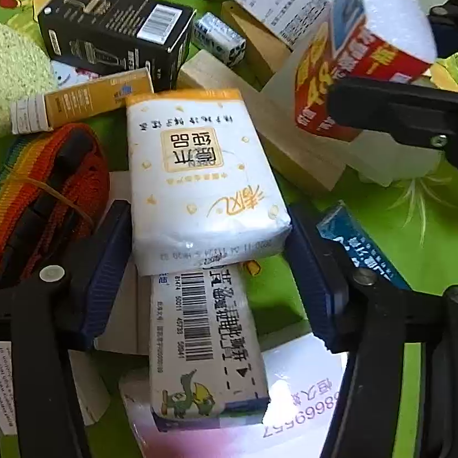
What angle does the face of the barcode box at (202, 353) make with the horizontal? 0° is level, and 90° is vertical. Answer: 38 degrees.
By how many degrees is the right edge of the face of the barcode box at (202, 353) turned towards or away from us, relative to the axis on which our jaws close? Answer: Towards us by 5 degrees.
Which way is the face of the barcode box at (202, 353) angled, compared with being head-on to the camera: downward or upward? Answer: Upward.
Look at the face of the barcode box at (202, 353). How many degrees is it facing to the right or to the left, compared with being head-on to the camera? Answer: To the left by 6 degrees.
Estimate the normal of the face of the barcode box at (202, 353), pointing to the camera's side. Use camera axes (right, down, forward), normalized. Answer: [-0.04, -0.74, -0.67]
